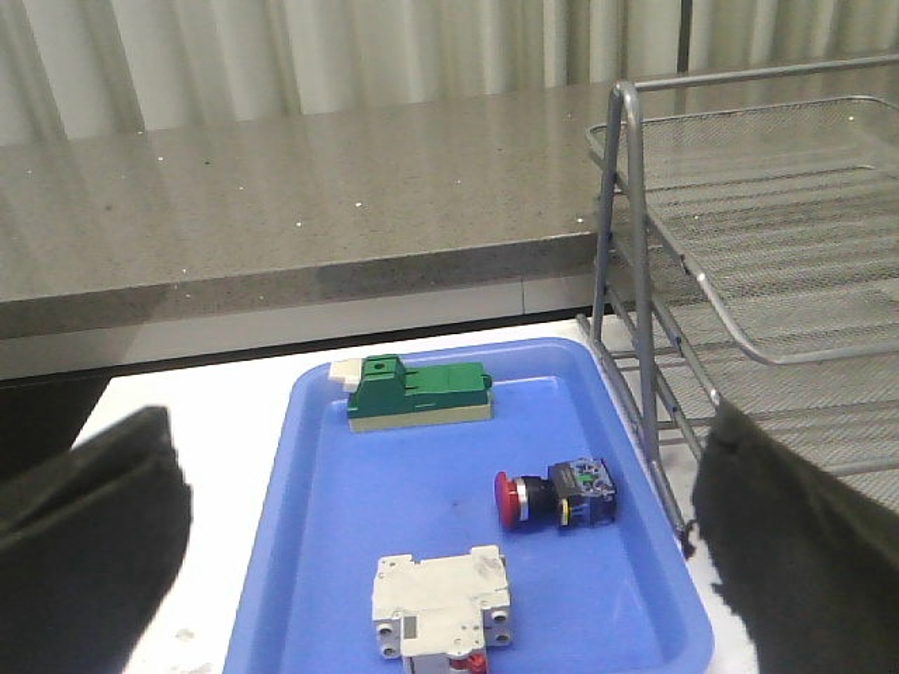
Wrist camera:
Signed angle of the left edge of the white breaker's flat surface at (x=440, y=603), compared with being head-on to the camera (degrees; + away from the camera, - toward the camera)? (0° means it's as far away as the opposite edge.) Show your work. Normal (right, down, forward): [-0.07, -0.84, -0.54]
Result: 5
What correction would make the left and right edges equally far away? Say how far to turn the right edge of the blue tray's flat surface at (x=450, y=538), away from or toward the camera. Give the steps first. Normal (right, down, forward): [-0.09, -0.85, -0.53]
Result: turn it away from the camera by 7°
